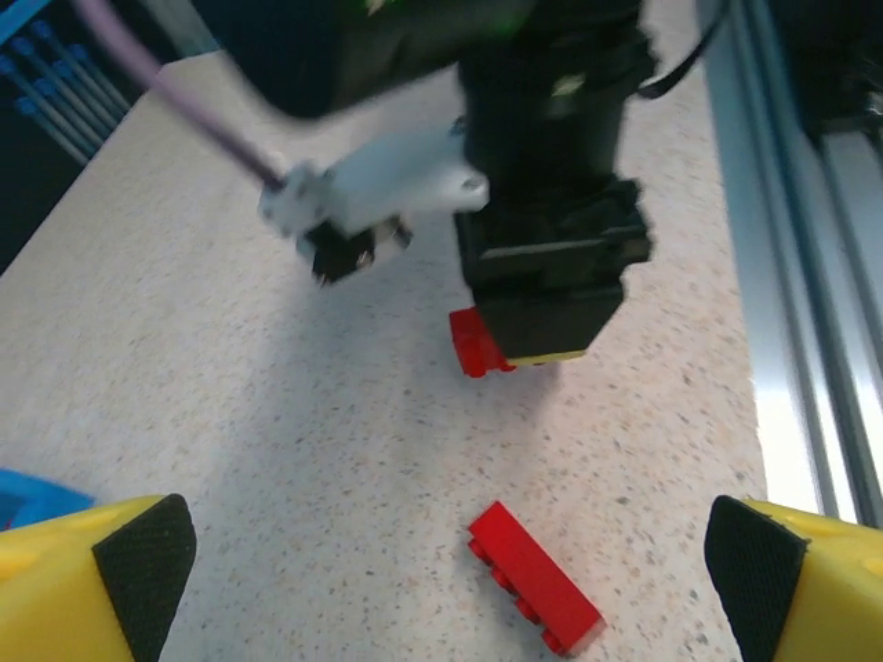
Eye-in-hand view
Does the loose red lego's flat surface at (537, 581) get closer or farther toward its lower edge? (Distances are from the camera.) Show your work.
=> Normal (right, down, forward): [-0.30, -0.55, -0.78]
Result: Closer
